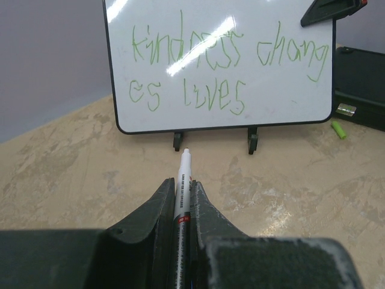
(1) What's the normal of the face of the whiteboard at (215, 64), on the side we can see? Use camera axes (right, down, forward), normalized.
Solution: (-0.07, 0.23, -0.97)
